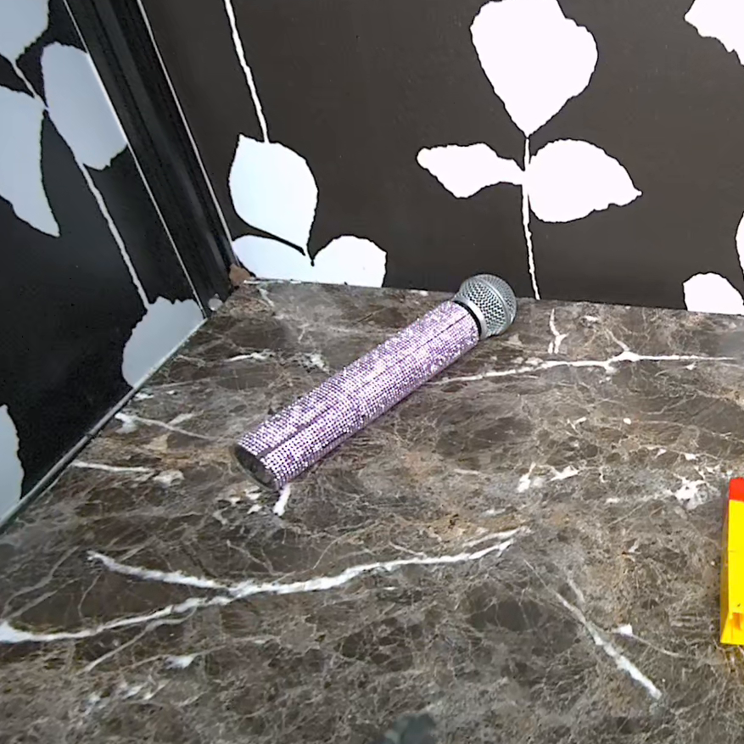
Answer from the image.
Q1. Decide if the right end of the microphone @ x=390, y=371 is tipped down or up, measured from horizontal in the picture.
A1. Up.

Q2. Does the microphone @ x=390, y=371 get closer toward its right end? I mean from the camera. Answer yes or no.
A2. No.

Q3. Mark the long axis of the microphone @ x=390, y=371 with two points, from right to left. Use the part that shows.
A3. x=509, y=286 and x=248, y=472

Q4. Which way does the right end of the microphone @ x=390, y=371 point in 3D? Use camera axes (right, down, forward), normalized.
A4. x=0.71, y=-0.54, z=0.45

